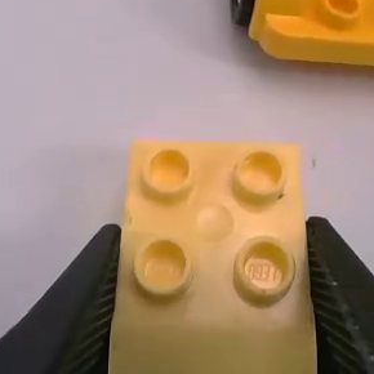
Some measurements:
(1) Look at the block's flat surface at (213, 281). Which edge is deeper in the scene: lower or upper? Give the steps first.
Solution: Normal (right, down, forward): x=-0.03, y=-0.34, z=-0.94
Result: upper
